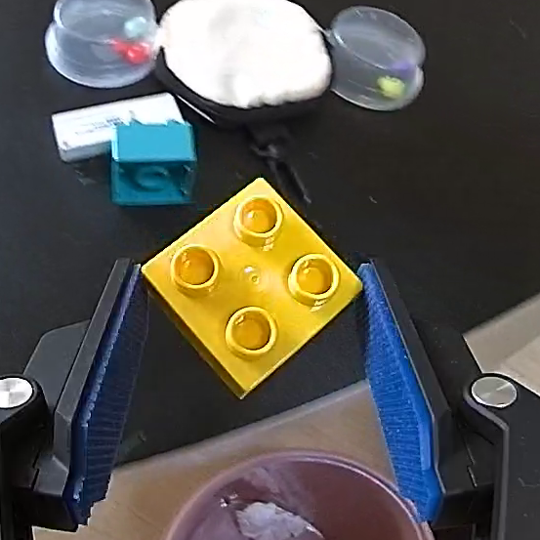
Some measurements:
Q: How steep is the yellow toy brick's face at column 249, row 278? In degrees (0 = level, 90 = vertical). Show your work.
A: Normal (right, down, forward): [0.09, -0.28, -0.95]
Up: [0.20, -0.45, -0.87]
Result: 13°.
